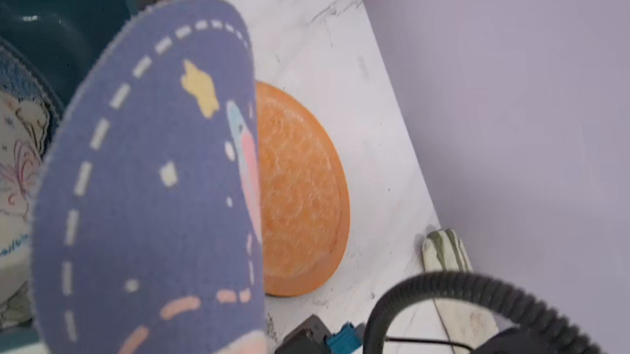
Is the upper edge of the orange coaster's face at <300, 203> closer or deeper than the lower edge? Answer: Deeper.
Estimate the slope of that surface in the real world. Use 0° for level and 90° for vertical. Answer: 0 degrees.
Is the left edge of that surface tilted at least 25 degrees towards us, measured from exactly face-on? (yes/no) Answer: Yes.
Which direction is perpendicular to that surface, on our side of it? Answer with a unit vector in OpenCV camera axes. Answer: (0.65, -0.35, -0.67)
